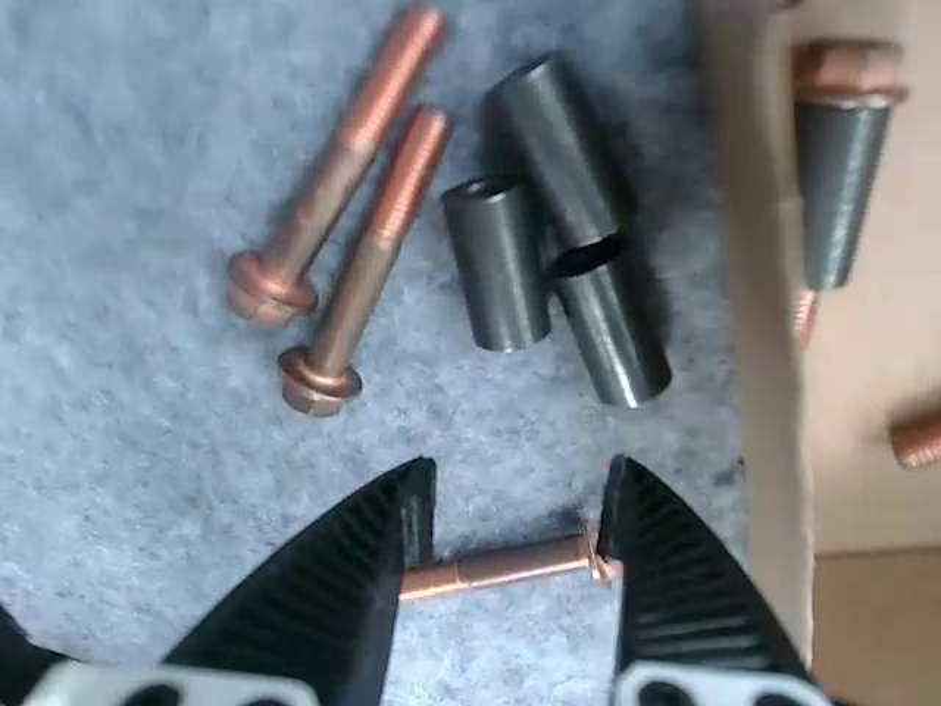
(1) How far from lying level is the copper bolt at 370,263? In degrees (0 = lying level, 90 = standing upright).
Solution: 4 degrees
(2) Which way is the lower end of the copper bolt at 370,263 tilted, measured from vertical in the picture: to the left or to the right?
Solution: left
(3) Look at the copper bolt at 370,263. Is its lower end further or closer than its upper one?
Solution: further
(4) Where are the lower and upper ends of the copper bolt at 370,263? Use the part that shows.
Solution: 299,411 and 441,111
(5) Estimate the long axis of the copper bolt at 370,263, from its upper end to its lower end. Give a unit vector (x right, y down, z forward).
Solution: (-0.46, 0.80, 0.38)
